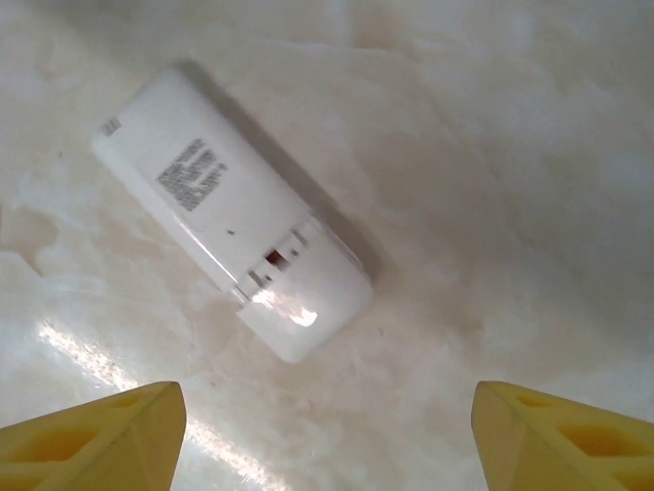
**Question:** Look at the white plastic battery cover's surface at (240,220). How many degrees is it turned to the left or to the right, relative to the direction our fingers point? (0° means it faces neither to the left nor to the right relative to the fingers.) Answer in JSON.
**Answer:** {"direction": "left", "degrees": 2}

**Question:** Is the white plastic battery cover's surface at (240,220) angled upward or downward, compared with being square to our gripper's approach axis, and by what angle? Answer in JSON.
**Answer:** {"direction": "up", "degrees": 26}

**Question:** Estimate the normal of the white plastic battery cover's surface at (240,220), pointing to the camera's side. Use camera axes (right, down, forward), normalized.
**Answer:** (-0.03, -0.02, -1.00)

